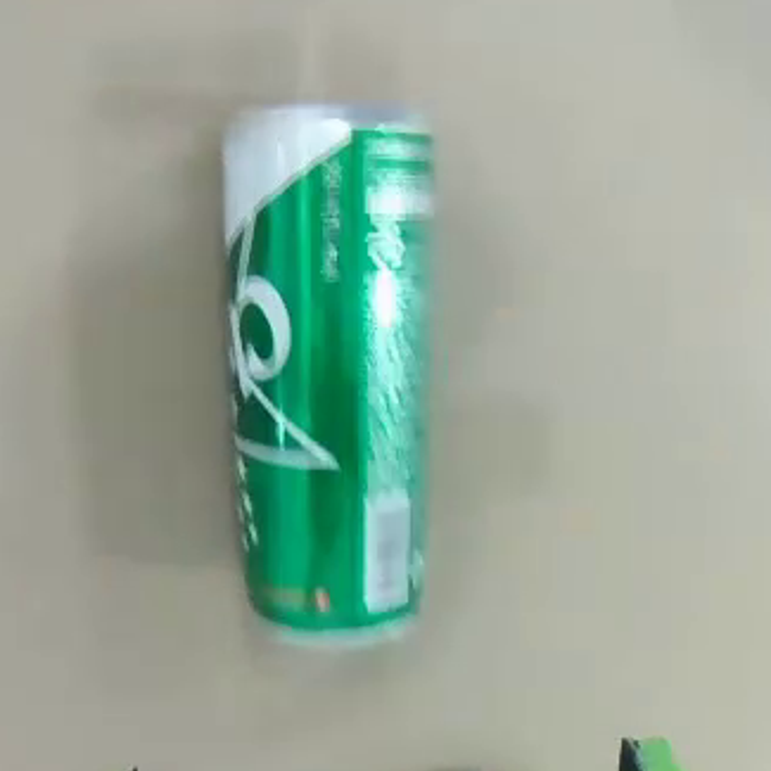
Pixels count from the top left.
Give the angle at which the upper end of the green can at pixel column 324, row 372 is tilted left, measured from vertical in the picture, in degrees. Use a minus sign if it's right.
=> 1
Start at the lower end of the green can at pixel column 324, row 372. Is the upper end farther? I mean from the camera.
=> no
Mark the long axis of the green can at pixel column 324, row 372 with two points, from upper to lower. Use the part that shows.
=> column 320, row 107 and column 328, row 636
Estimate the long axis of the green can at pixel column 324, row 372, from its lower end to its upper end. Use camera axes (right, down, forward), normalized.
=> x=0.01, y=-0.98, z=-0.19
